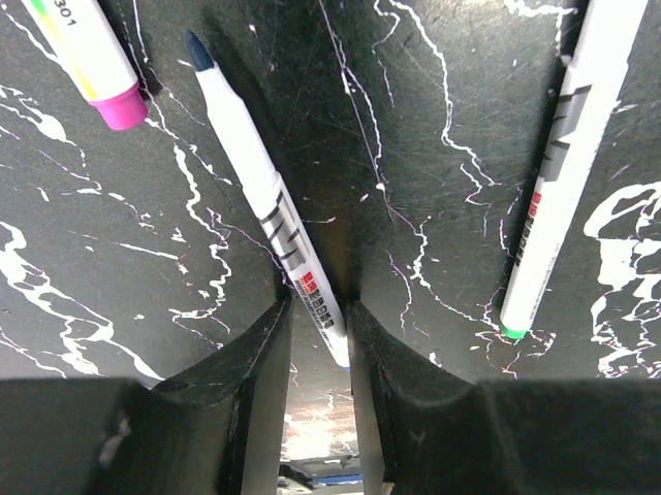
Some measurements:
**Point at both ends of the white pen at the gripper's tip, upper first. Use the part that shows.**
(186, 32) and (352, 365)

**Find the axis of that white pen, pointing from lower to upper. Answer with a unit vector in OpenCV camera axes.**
x=-0.26, y=-0.66, z=-0.70

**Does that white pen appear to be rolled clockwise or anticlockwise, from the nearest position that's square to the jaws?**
Anticlockwise

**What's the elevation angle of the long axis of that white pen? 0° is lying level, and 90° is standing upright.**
2°

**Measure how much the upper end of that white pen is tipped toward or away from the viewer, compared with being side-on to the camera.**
45° toward

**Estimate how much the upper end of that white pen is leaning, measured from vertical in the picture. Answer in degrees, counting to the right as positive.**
-26

